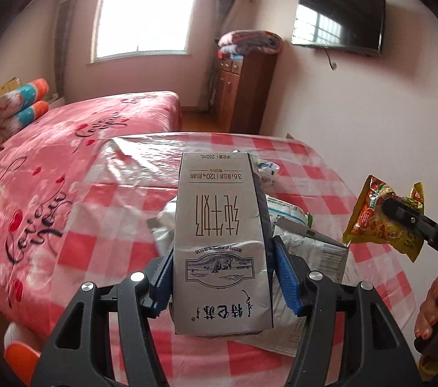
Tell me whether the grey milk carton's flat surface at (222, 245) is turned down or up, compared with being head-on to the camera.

up

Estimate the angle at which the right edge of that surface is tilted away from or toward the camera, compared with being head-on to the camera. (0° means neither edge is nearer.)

away by 2 deg

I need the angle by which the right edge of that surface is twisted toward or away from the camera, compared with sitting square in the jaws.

away by 2 deg

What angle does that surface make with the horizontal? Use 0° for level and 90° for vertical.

16 deg

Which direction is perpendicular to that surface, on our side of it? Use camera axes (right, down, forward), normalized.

x=0.02, y=-0.54, z=-0.84

